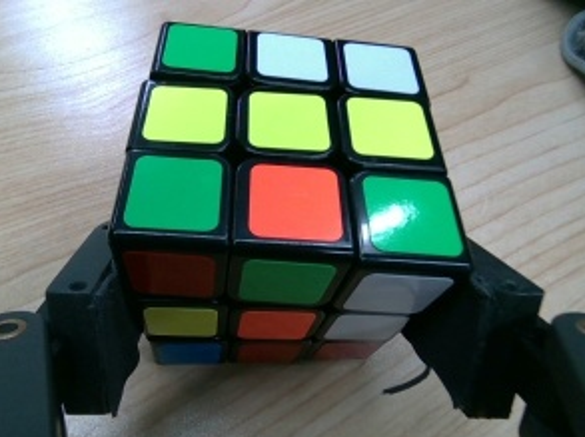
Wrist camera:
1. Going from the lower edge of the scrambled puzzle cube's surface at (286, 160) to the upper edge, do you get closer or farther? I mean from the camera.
farther
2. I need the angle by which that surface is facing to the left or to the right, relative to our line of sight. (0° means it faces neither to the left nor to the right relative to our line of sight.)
right by 15 degrees
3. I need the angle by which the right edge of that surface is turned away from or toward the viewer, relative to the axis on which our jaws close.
away by 5 degrees
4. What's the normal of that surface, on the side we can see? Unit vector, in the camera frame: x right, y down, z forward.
[0.21, -0.54, -0.82]
